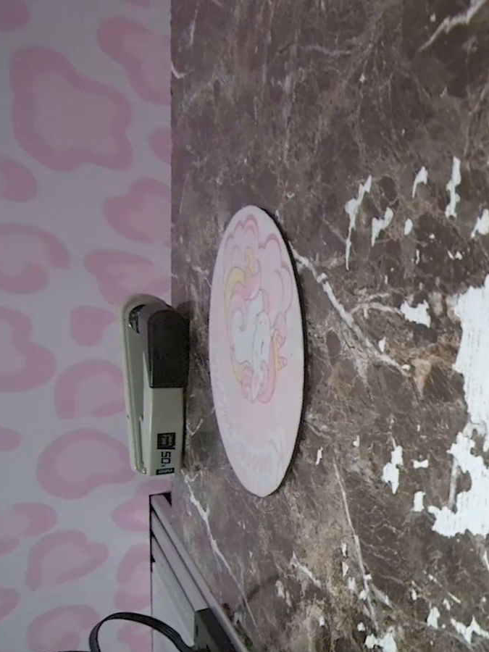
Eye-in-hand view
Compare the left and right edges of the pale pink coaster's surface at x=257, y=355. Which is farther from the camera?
left
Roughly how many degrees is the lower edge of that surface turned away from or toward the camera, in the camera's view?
toward by 3°
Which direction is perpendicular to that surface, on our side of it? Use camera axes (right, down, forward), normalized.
(-0.96, -0.04, -0.27)
